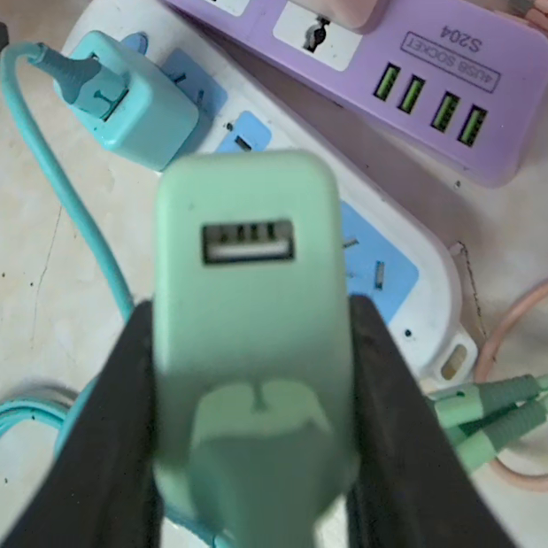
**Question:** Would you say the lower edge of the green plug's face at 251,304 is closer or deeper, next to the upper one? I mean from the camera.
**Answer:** Deeper

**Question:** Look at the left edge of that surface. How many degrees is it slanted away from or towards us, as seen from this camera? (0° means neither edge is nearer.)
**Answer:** Towards by 1 degree

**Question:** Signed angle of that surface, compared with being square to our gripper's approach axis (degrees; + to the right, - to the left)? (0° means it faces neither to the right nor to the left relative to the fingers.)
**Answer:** 1

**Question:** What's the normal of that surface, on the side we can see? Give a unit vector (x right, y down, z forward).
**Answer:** (0.06, 0.13, -0.99)

